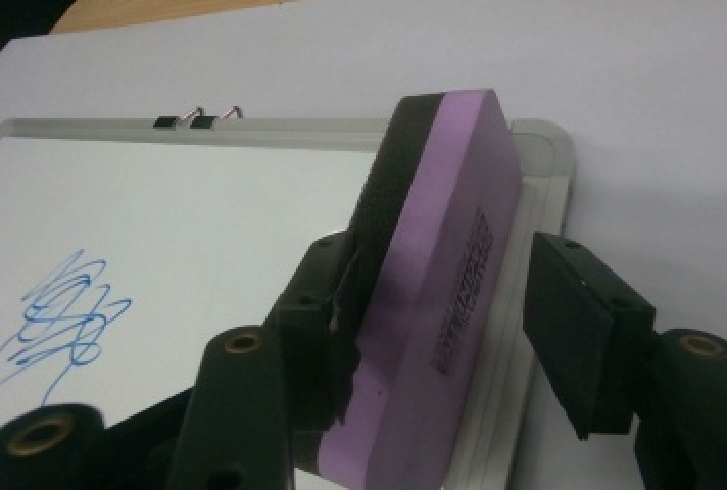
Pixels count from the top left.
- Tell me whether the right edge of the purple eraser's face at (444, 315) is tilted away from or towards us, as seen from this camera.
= Away.
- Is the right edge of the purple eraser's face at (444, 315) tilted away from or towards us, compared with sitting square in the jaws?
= Away.
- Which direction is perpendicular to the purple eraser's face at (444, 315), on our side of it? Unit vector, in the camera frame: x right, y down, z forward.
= x=0.80, y=0.09, z=-0.59
